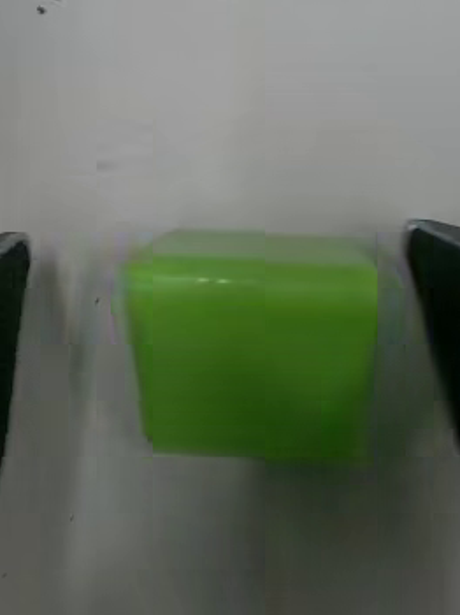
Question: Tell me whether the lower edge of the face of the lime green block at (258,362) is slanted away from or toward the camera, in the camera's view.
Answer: Away.

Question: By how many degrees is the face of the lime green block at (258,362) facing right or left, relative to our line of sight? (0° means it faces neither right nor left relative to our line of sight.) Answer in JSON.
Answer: {"direction": "left", "degrees": 5}

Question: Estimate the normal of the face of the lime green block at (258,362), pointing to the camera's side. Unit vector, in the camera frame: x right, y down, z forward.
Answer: (-0.11, 0.51, -0.85)

